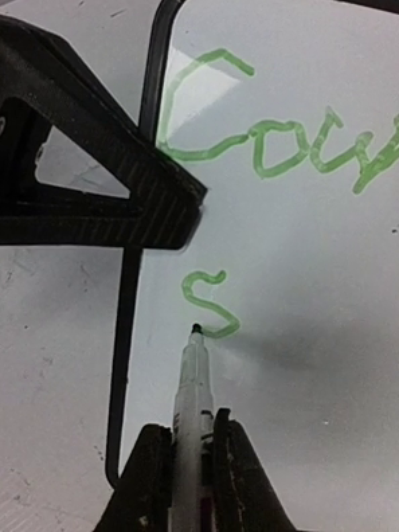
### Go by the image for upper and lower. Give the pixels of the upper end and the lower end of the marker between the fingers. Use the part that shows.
<197, 325> and <187, 531>

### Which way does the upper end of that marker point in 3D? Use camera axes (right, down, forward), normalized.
x=0.01, y=-0.31, z=0.95

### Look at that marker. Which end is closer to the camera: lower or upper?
the lower end

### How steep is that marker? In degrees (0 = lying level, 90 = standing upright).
38°

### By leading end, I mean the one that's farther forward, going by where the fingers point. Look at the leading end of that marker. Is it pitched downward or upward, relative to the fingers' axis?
down

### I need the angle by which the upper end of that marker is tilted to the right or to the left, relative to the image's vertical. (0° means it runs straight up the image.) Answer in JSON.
{"direction": "right", "degrees": 3}

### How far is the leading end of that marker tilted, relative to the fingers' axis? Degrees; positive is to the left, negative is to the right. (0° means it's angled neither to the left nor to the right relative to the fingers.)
-2

